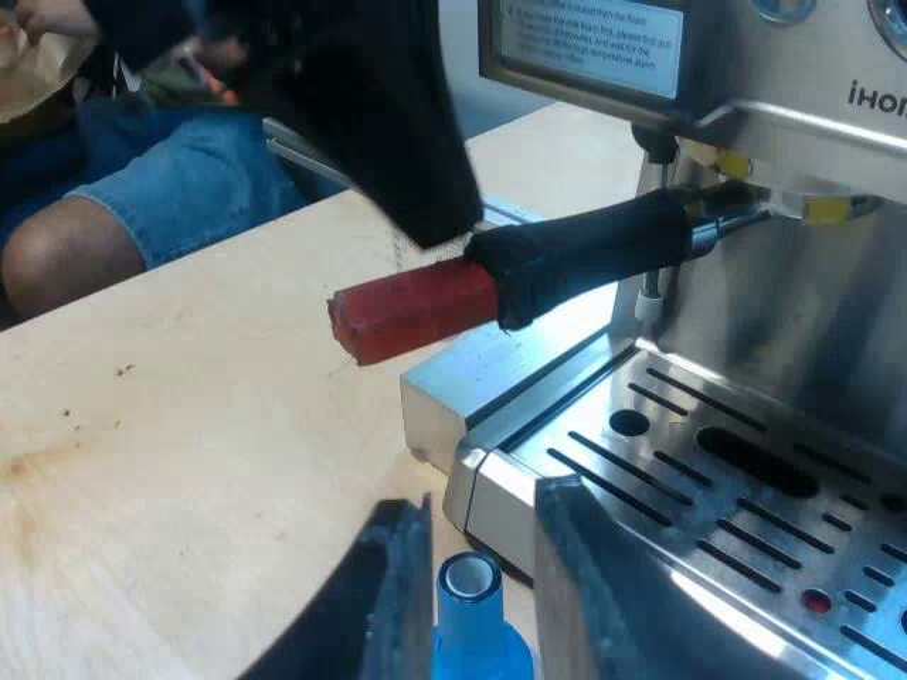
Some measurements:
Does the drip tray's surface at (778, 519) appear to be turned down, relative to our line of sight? No.
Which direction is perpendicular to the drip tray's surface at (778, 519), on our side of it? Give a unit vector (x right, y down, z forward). x=-0.03, y=-0.81, z=-0.59
